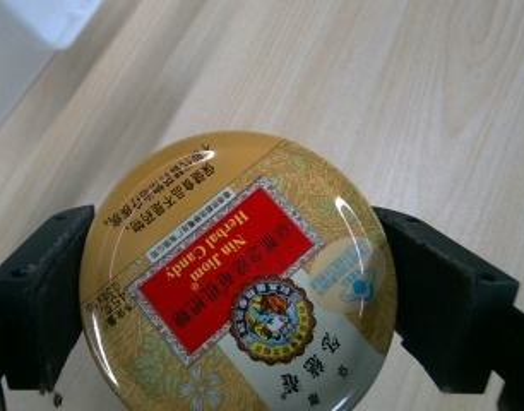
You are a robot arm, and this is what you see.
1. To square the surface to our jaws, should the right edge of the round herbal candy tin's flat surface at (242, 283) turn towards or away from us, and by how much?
turn it 1° away from us
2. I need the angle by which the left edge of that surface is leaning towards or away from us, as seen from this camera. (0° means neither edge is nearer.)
6° towards
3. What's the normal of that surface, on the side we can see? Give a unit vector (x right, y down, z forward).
(0.16, -0.19, -0.97)
